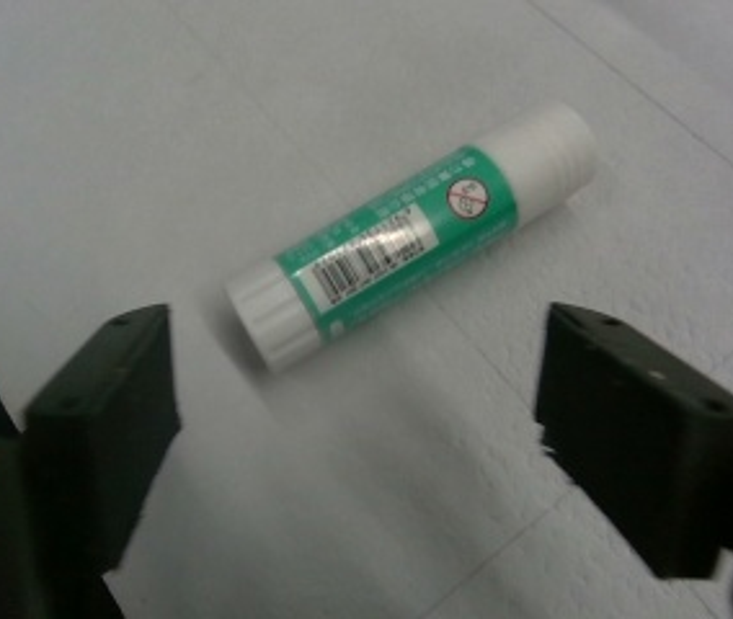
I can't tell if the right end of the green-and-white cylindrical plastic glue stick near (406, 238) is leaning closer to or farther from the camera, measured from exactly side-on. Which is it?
Farther from the camera.
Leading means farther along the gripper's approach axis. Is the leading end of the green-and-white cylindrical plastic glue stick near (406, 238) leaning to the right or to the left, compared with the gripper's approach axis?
To the right.
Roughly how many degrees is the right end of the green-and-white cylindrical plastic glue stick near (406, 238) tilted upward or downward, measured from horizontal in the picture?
Upward by 31°.
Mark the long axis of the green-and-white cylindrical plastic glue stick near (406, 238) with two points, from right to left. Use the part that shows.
(589, 130) and (247, 332)
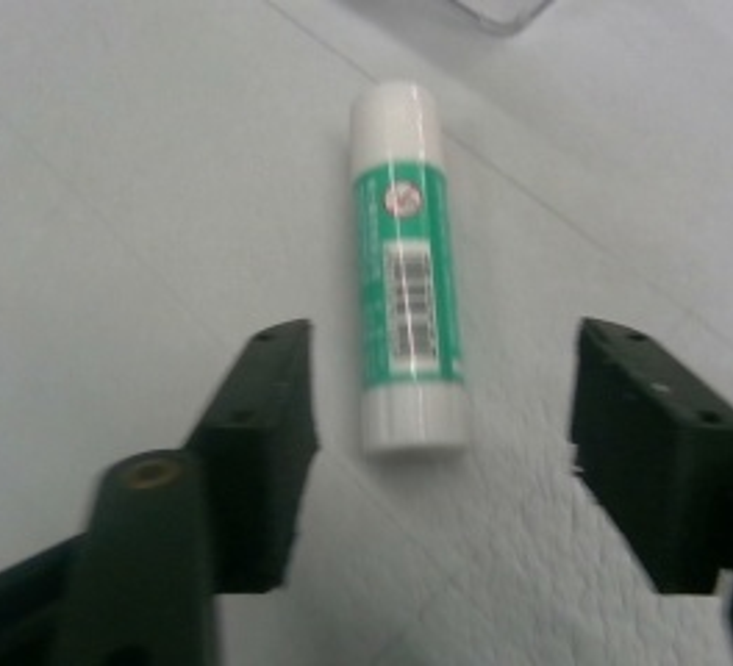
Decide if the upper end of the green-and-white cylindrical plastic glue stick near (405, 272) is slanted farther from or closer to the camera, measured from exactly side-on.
Farther from the camera.
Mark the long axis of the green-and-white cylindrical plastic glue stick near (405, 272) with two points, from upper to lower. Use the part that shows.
(392, 83) and (418, 450)
